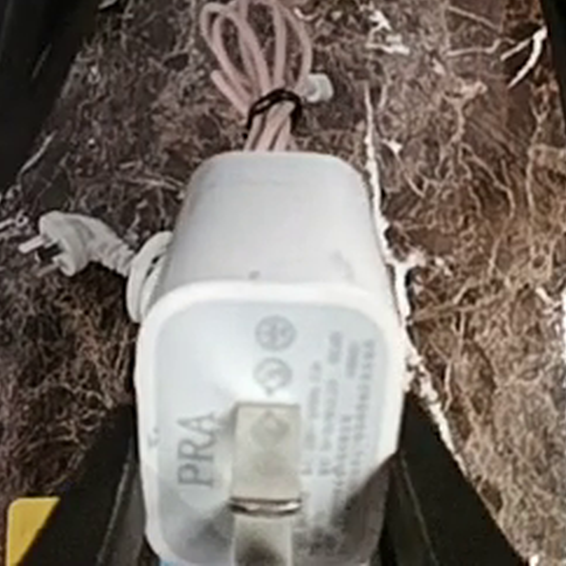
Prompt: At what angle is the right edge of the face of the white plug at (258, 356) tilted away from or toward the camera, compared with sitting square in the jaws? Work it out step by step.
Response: Normal (right, down, forward): [0.00, 0.42, -0.91]
Line between the fingertips: [1.00, -0.02, 0.02]
Result: 2° toward

